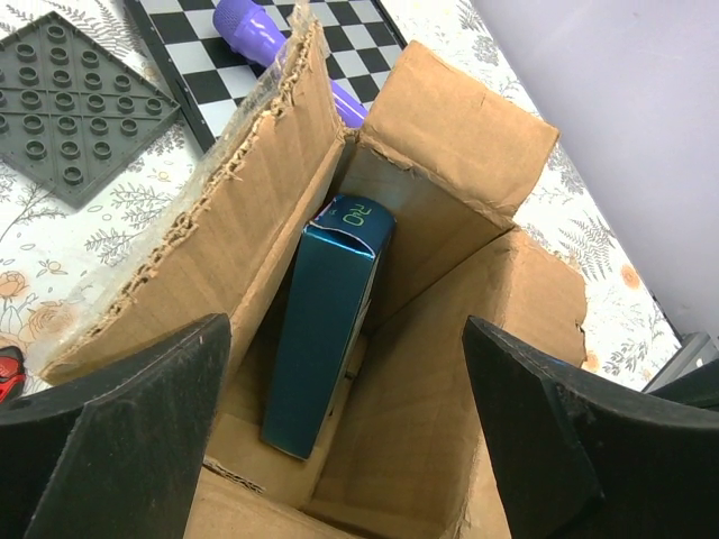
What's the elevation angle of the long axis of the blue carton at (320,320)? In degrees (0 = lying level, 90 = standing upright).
55°
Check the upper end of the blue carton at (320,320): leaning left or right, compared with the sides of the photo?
right
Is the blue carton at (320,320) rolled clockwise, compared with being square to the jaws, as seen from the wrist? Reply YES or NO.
YES
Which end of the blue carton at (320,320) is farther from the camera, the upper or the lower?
the lower end
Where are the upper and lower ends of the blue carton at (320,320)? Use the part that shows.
(354,195) and (284,454)
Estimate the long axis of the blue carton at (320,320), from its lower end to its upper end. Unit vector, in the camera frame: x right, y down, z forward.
(0.25, -0.80, -0.55)
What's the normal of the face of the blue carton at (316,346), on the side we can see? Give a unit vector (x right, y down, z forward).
(-0.21, 0.53, -0.82)
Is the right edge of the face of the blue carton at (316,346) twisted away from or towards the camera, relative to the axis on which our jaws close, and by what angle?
13° towards the camera
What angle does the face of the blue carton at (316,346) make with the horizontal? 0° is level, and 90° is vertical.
65°
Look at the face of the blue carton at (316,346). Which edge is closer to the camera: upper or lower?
the upper edge
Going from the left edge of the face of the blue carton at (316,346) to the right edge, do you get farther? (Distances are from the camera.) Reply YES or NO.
NO
